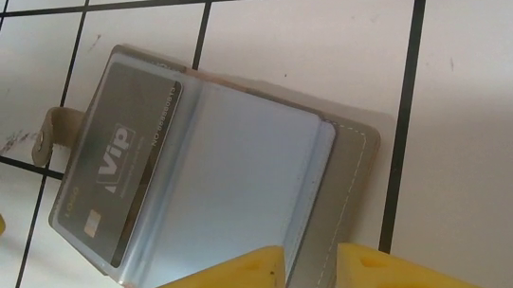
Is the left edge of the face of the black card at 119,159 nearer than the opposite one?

no

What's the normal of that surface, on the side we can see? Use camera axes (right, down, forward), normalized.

(-0.58, -0.14, -0.80)

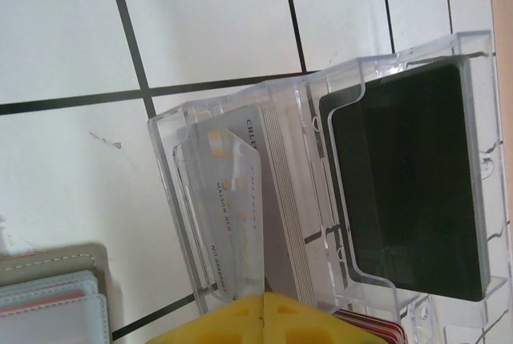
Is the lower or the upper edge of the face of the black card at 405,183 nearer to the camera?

upper

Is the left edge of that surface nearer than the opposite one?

no

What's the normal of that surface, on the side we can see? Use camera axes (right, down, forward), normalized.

(-0.63, 0.23, -0.74)

